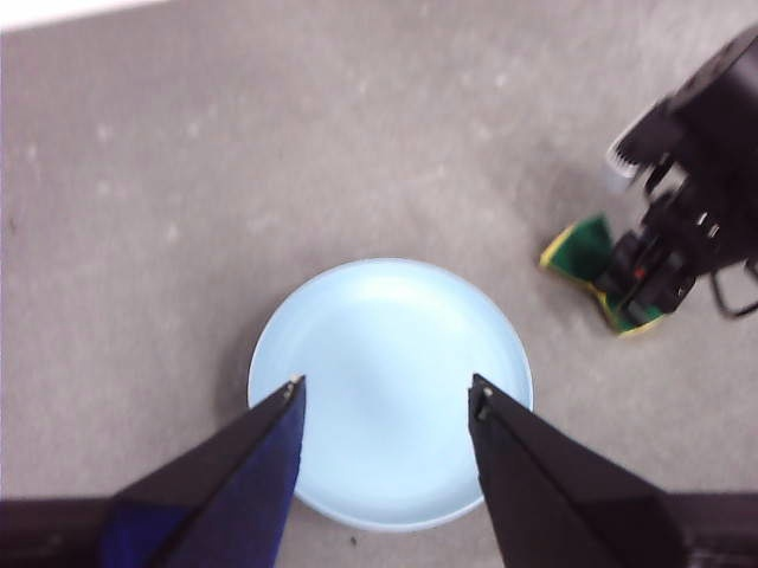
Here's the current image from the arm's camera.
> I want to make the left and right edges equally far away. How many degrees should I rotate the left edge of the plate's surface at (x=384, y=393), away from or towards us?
turn it 4° away from us
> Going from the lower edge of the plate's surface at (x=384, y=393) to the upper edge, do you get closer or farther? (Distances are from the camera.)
farther
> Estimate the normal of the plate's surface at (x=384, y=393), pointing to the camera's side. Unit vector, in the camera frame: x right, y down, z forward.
x=0.05, y=-0.50, z=-0.87
